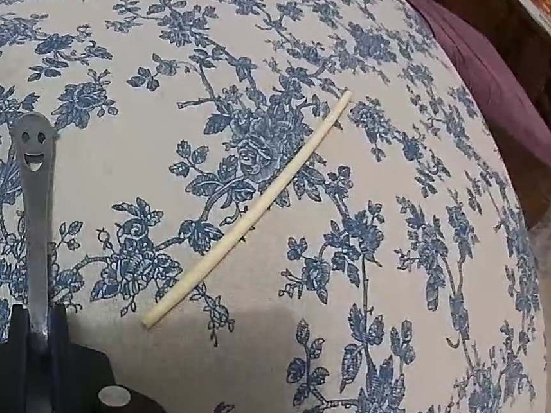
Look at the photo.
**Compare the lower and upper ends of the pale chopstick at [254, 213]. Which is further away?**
Upper.

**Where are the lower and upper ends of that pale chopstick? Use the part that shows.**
[143, 325] and [350, 91]

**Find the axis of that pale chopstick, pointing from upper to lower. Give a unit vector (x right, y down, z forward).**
(-0.49, 0.55, -0.67)

